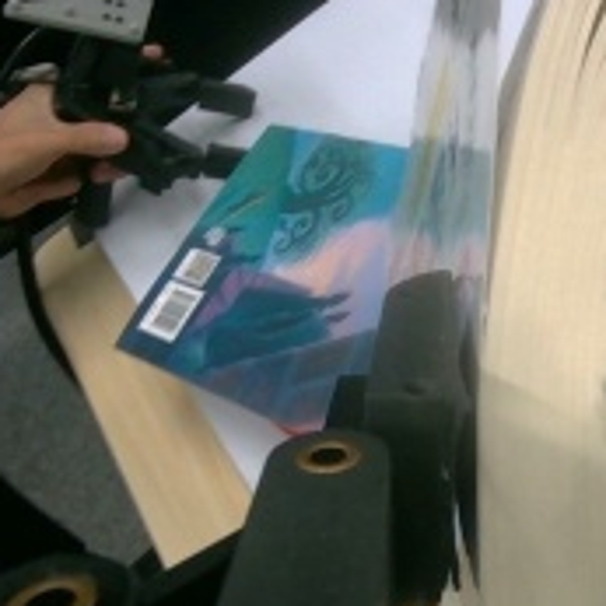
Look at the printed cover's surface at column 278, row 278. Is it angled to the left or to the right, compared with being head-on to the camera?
Left.
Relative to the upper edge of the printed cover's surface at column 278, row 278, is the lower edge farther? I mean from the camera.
No.
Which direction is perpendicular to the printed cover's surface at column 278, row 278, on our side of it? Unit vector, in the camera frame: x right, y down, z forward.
x=-0.48, y=-0.48, z=-0.73
